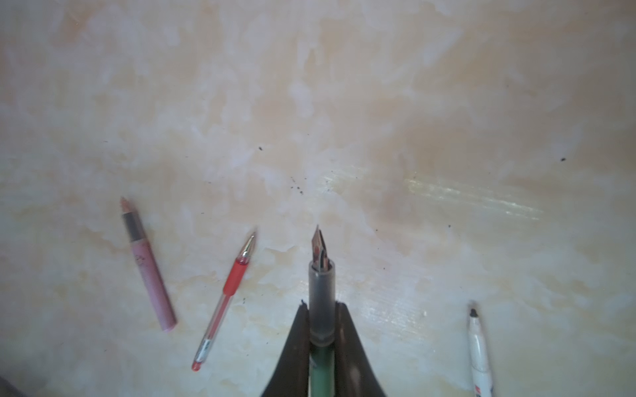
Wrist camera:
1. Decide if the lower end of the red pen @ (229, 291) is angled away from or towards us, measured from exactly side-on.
Away.
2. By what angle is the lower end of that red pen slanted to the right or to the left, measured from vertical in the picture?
Left by 23°.
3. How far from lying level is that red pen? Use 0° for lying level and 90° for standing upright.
2°.
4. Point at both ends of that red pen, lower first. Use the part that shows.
(194, 371) and (255, 231)
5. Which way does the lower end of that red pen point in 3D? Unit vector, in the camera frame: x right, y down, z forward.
(-0.45, 0.85, 0.29)
